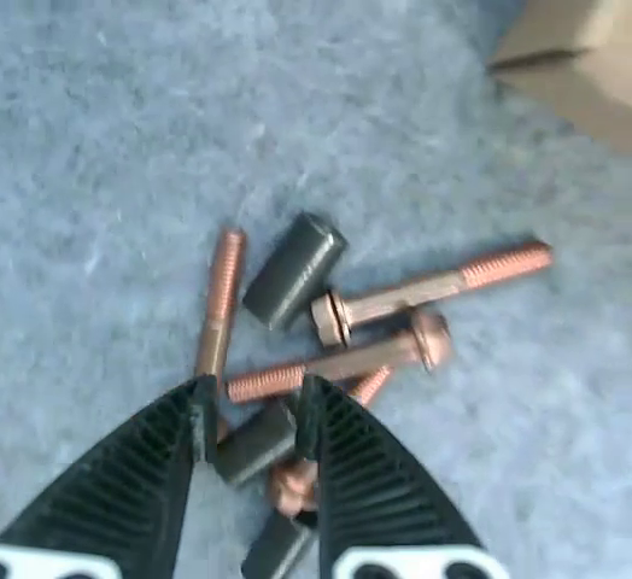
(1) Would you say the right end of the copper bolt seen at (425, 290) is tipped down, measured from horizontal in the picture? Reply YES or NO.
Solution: NO
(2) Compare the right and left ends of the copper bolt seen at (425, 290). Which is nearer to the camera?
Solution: Left.
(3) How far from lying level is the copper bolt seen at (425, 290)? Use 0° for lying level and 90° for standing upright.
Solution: 7°.
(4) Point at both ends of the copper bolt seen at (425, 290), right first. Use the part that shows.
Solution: (552, 252) and (314, 323)
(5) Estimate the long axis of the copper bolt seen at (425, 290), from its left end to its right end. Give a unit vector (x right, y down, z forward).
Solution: [0.96, -0.29, 0.07]
